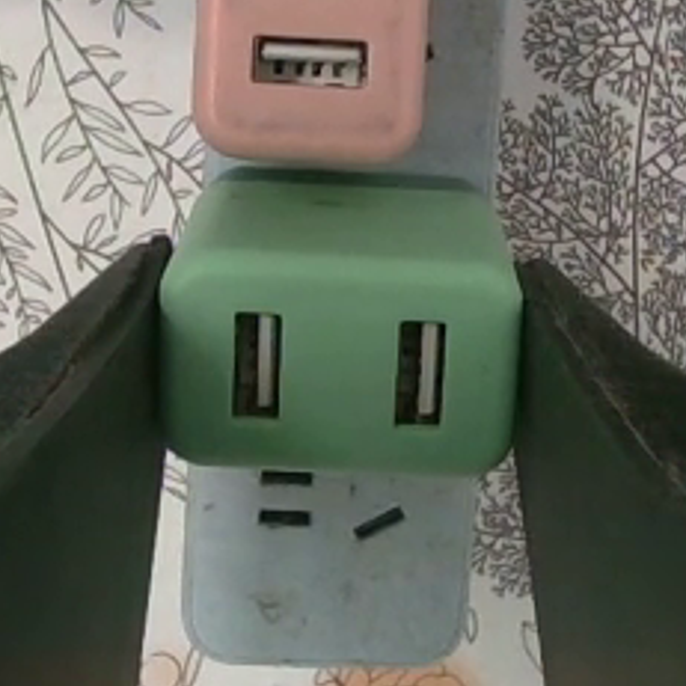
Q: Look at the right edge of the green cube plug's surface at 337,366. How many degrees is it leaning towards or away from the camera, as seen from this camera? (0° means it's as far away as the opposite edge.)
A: Away by 1 deg.
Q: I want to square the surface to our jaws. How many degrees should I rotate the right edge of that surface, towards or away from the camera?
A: Turn it towards the camera by 2 deg.
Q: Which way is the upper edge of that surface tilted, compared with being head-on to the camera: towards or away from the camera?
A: Towards.
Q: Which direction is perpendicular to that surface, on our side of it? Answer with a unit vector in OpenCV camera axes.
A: x=0.02, y=0.27, z=-0.96
